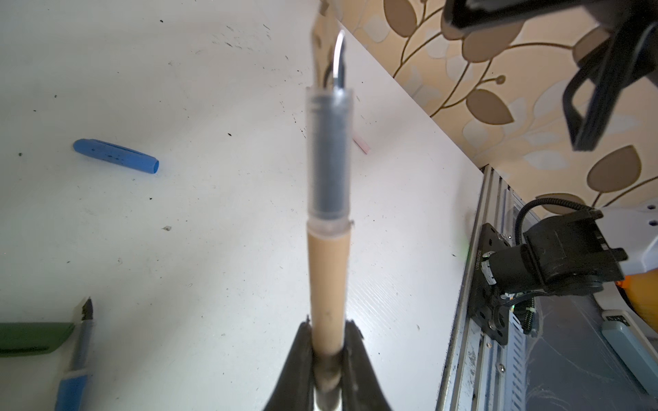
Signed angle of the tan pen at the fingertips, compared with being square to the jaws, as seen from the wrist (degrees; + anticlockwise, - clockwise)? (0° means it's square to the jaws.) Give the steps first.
Ends: upper (x=327, y=3); lower (x=328, y=393)
Axis, lower to upper (right, down, forward): x=0.00, y=-0.92, z=-0.38
Fingers: x=-0.01, y=-0.45, z=0.89
Result: 0

